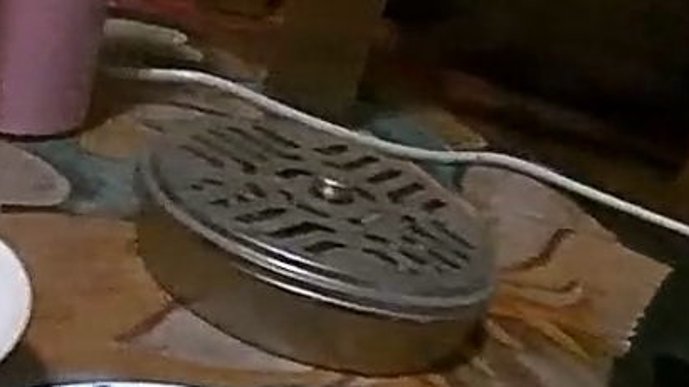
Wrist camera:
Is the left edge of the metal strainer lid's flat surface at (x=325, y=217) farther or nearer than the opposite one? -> nearer
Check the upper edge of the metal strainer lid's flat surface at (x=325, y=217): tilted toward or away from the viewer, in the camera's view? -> away
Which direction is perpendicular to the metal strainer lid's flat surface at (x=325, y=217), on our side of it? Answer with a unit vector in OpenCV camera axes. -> (0.31, -0.87, -0.39)
